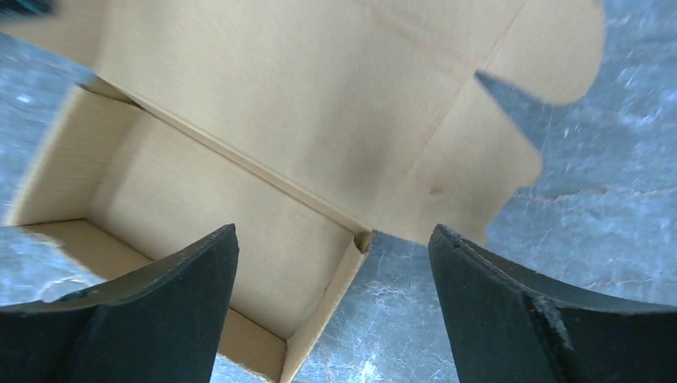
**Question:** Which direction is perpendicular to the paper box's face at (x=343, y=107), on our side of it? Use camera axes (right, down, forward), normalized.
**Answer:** (-0.22, 0.34, -0.91)

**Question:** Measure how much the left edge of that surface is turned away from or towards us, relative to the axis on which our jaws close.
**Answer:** 13° away.

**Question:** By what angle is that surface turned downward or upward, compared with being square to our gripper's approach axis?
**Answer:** 30° up.

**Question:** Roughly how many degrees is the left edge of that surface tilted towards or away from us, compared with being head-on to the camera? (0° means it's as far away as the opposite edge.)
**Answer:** 12° away.

